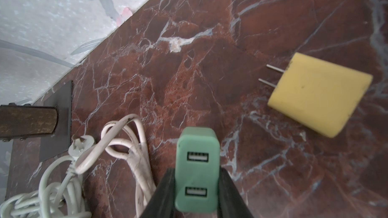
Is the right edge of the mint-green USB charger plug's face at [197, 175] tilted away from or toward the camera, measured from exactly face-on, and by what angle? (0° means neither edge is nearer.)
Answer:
2 degrees toward
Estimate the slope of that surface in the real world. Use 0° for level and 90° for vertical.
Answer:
26 degrees
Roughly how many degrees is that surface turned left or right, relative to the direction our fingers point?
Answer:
3 degrees left
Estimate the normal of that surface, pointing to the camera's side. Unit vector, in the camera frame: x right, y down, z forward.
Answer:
x=-0.05, y=0.02, z=-1.00
